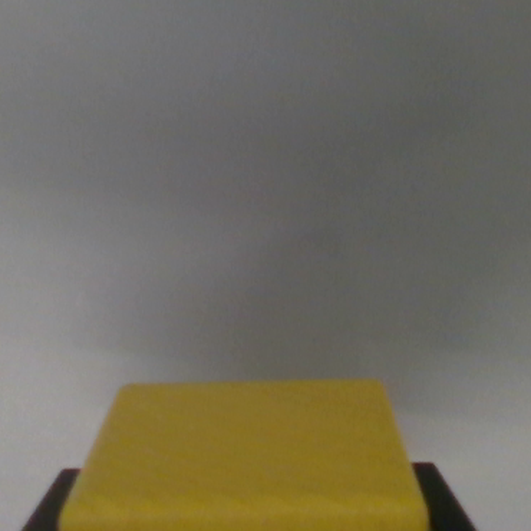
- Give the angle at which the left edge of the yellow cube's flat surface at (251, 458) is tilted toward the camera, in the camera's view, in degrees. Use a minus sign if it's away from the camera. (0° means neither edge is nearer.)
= -1
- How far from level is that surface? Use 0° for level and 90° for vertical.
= 85 degrees
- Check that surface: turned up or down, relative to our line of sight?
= up
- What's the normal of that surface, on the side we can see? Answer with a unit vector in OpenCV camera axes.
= (-0.01, -0.95, -0.31)
